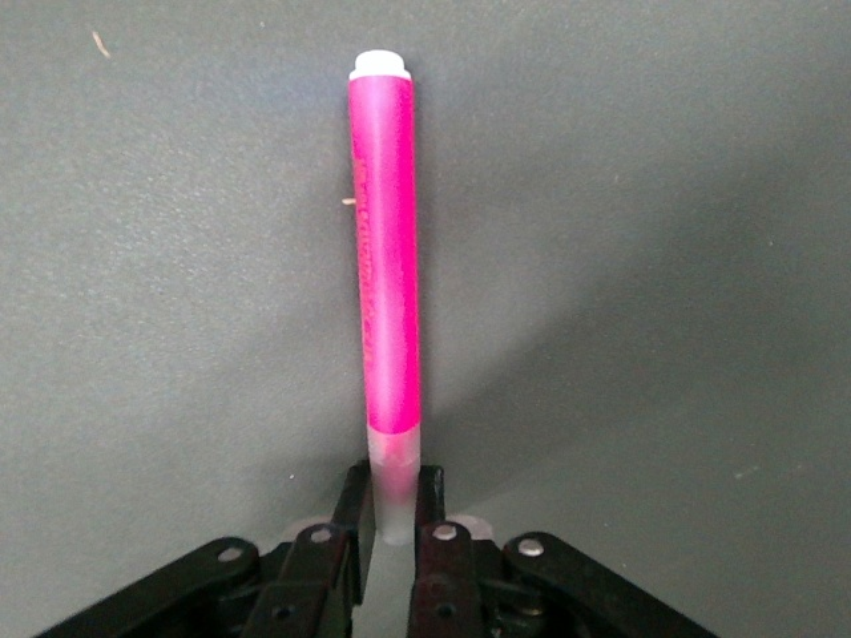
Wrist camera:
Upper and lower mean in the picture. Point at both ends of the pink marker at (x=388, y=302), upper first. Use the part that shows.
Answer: (x=379, y=51) and (x=398, y=544)
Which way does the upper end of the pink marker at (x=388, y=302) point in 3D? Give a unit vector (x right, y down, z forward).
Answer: [-0.02, -0.96, -0.27]
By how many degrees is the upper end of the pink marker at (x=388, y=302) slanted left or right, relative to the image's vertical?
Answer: 2° left
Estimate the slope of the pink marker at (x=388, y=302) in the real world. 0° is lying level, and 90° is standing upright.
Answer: 3°
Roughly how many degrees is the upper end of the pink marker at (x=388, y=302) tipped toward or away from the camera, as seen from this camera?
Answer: 17° toward the camera
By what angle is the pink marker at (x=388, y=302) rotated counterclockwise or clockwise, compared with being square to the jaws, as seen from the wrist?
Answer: 0°
